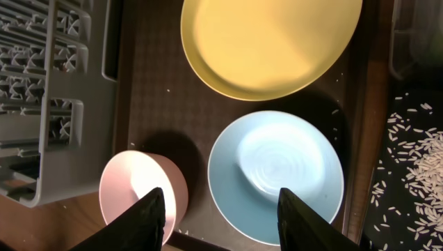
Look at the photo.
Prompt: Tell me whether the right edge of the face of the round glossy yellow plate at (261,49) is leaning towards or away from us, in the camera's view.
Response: towards

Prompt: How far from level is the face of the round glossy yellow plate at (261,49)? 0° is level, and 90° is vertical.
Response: 1 deg

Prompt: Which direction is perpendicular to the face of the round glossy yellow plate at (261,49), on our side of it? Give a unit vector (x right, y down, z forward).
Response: [-0.40, 0.01, -0.92]

